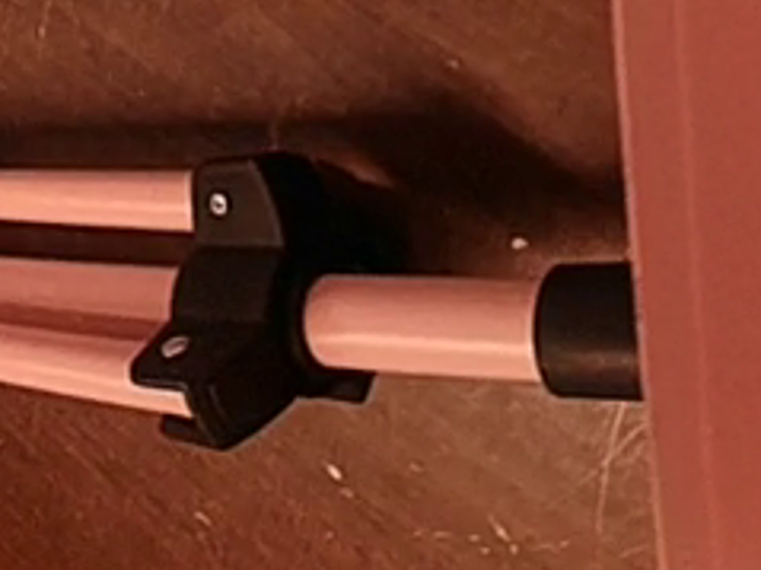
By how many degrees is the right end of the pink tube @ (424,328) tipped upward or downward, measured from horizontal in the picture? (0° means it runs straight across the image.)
6° down
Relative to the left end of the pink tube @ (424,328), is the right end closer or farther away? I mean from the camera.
closer
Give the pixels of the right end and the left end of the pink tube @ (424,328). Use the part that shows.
(541,339) and (308,315)
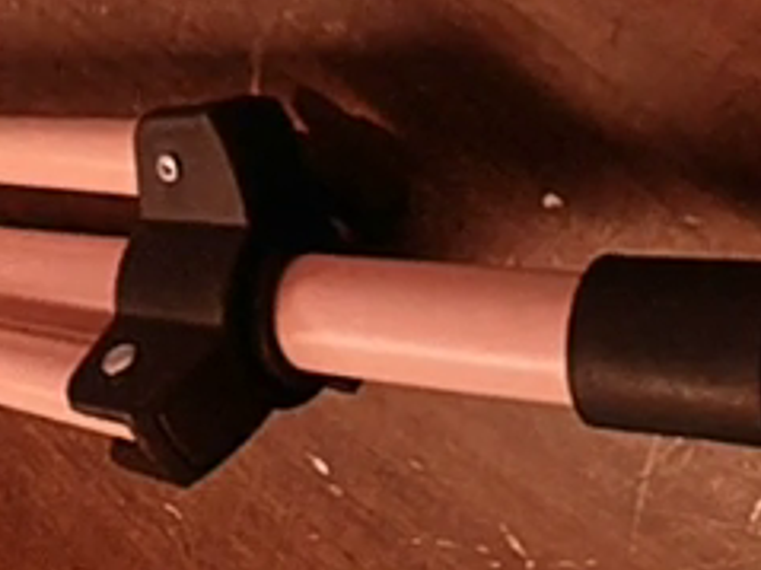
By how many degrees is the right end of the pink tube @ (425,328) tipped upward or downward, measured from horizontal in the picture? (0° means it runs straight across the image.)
7° down
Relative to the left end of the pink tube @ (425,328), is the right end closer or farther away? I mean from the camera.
closer
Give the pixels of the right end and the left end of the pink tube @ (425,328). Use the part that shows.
(574,346) and (277,308)
